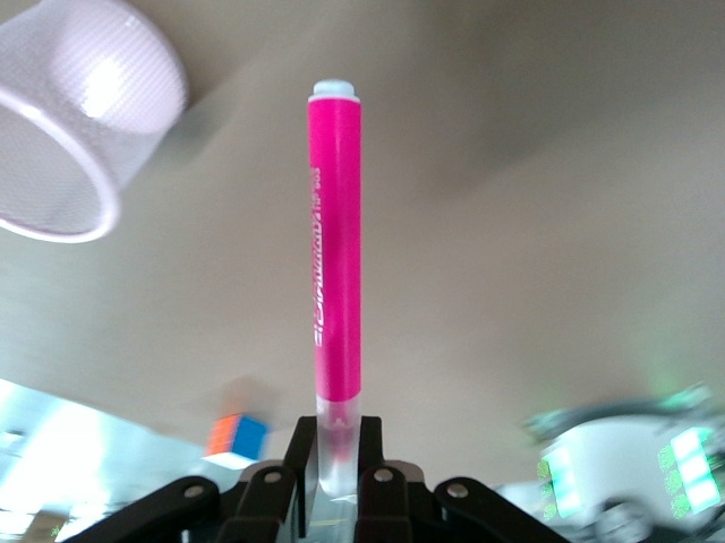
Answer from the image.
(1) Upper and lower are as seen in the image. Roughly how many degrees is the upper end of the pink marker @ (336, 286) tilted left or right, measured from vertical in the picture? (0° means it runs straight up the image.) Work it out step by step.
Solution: Ends: upper (332, 80); lower (340, 496)
Result: Left by 1 deg
